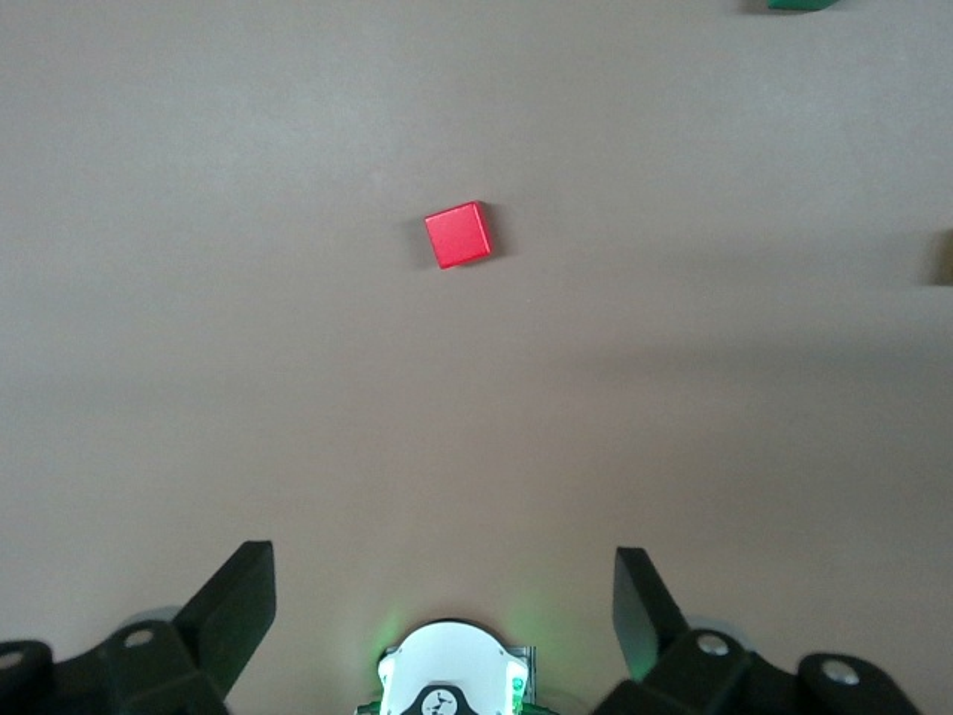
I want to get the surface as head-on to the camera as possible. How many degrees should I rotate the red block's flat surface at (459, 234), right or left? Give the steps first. Normal (right, down, forward): (-0.10, 0.26, -0.96)
Result: turn it right by 8°
